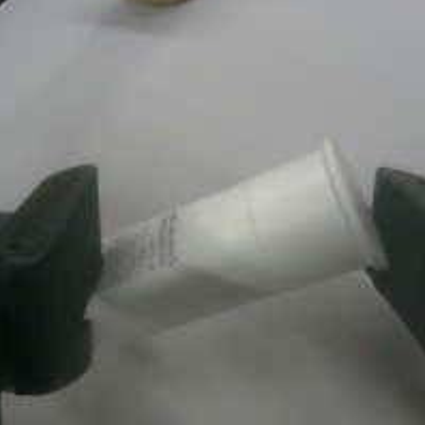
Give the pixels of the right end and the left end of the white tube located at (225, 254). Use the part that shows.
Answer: (365, 200) and (84, 307)
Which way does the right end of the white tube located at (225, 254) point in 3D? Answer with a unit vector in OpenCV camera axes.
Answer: x=0.88, y=-0.36, z=-0.31
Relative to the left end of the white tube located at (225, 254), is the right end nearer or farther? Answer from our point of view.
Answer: nearer
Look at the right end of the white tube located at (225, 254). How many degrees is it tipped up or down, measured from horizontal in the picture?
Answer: 21° up
